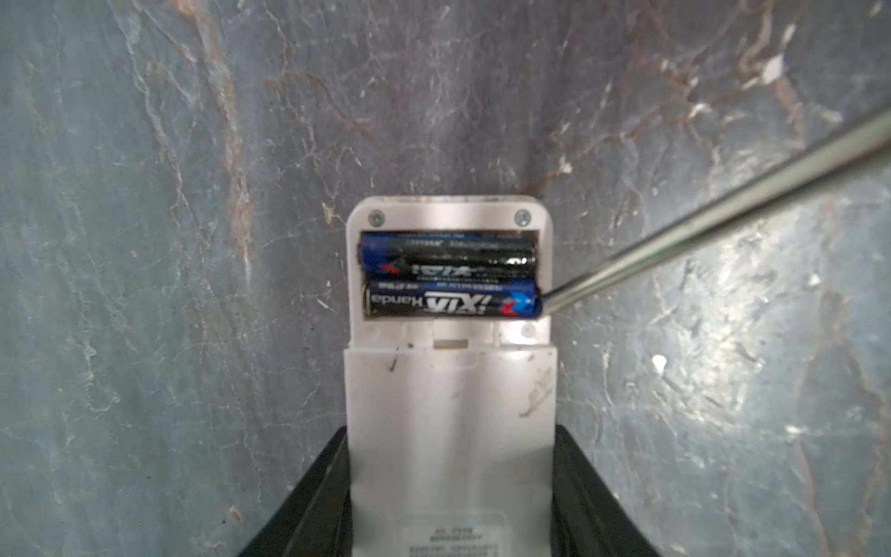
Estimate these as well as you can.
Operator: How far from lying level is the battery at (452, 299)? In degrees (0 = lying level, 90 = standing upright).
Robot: 15°
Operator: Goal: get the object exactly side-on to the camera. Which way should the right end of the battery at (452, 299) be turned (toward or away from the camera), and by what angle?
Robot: turn it away from the camera by 1°
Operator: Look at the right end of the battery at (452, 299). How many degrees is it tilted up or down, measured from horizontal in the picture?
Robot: down by 1°
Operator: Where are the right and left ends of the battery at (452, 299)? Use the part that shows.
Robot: (540, 300) and (365, 298)
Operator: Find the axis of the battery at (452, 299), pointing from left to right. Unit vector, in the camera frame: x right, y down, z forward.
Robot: [1.00, 0.01, -0.04]
